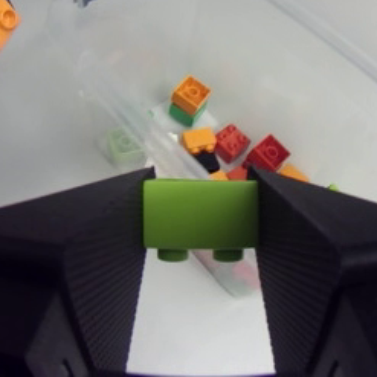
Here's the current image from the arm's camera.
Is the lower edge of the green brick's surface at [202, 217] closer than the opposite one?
No.
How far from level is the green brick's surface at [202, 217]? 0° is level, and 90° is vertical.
32°.
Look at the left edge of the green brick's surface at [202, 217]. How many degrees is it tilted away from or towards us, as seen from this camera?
0°.
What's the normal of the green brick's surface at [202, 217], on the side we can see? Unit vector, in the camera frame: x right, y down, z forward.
(-0.04, 0.10, -0.99)
